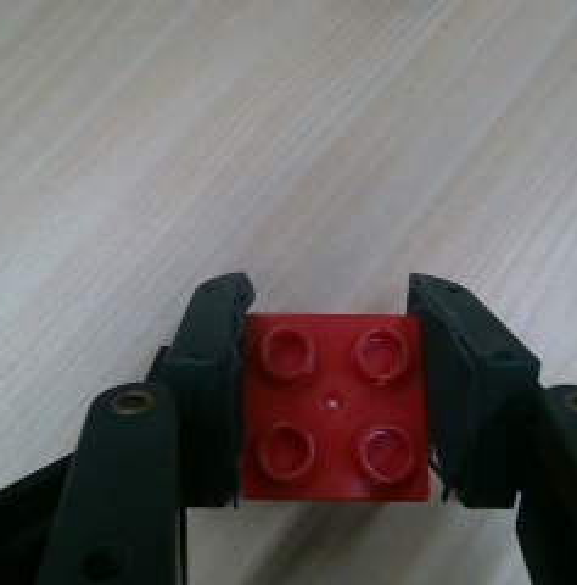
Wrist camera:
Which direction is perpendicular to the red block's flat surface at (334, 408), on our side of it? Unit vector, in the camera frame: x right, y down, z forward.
(-0.01, -0.31, -0.95)
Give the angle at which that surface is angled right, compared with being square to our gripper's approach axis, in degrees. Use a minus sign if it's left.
-1
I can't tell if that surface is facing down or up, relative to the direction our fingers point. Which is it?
up
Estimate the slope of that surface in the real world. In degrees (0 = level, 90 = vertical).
1 deg
